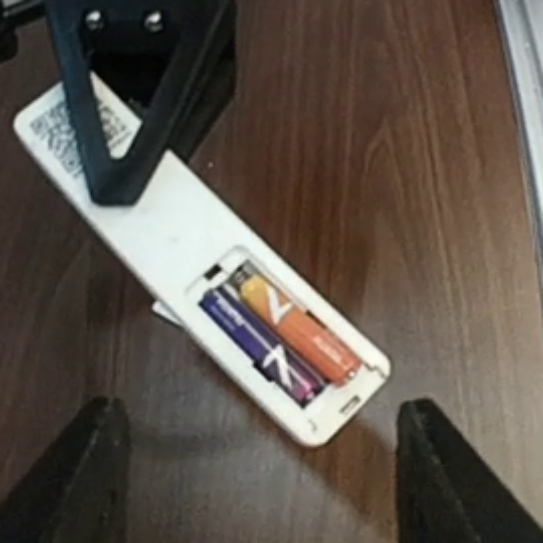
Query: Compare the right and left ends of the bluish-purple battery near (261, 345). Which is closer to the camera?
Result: the right end
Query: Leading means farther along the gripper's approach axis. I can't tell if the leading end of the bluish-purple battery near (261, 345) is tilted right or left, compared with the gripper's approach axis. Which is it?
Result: left
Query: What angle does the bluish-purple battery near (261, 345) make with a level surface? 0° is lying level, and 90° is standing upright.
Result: 12 deg
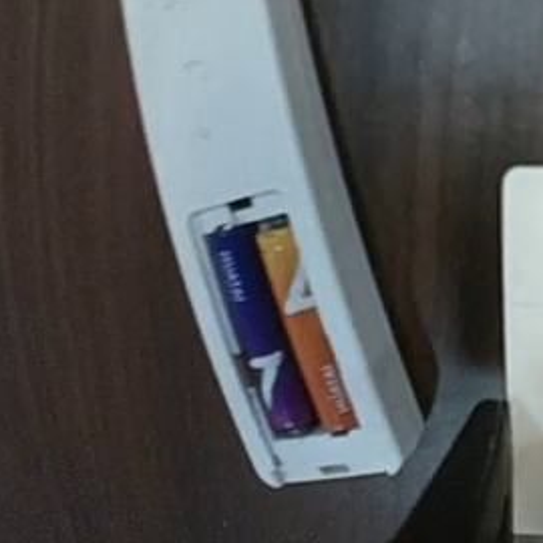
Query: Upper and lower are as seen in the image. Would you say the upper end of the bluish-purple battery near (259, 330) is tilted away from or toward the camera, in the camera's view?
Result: toward the camera
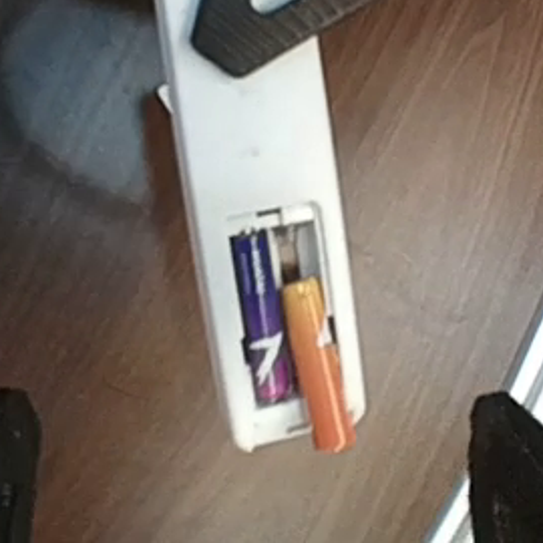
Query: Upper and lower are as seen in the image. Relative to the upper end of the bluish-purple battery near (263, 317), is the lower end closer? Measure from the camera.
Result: no
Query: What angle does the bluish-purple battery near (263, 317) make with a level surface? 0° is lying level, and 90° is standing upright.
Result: 12 deg
